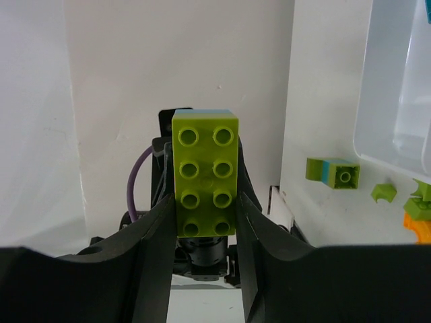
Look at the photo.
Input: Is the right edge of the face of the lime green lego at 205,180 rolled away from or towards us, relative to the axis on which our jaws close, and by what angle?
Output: Away by 3 degrees.
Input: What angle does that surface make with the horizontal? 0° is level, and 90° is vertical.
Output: 88 degrees.
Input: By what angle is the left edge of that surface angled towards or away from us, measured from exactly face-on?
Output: Towards by 1 degree.
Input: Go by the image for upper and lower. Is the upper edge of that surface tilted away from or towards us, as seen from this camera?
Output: Towards.
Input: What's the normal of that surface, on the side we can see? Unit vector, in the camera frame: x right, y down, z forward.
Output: x=0.05, y=0.28, z=-0.96
